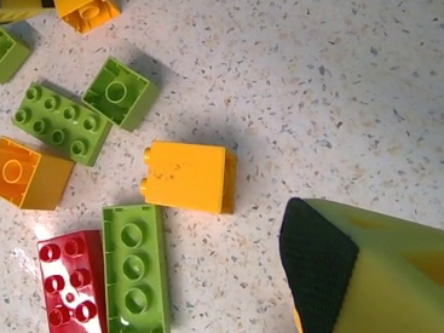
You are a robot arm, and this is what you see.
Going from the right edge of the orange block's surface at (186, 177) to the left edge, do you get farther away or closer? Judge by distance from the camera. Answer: farther away
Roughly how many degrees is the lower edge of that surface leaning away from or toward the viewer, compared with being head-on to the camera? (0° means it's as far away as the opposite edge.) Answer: toward by 5°
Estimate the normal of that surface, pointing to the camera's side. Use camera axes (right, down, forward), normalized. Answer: [-0.19, -0.11, -0.98]
